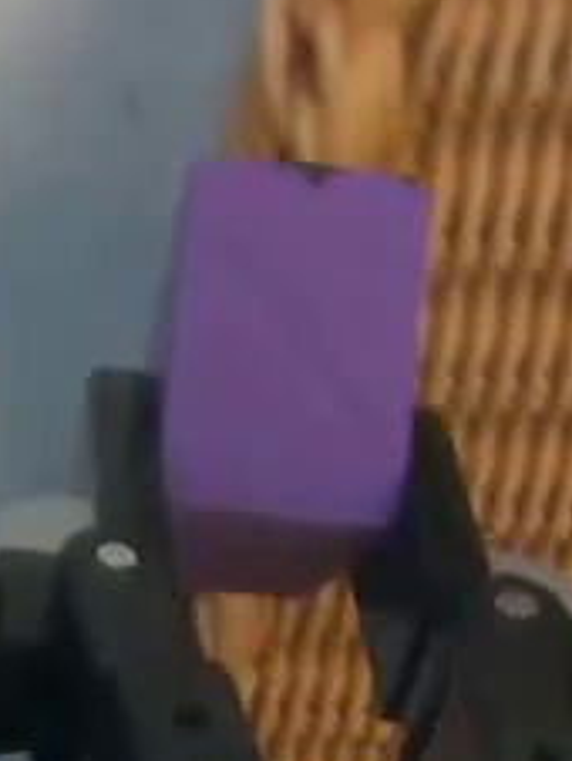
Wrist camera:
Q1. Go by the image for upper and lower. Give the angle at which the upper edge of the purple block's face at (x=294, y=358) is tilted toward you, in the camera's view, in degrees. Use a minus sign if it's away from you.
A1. -24

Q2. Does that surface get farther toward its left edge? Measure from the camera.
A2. Nope

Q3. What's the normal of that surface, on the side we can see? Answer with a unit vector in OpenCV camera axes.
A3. x=0.19, y=-0.40, z=-0.90

